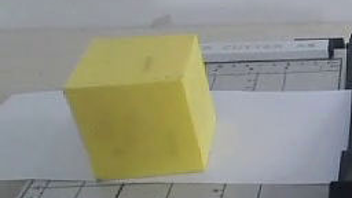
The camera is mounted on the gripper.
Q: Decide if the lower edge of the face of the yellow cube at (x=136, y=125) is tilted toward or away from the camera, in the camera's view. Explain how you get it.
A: Normal (right, down, forward): x=-0.15, y=0.49, z=-0.86
Result: away
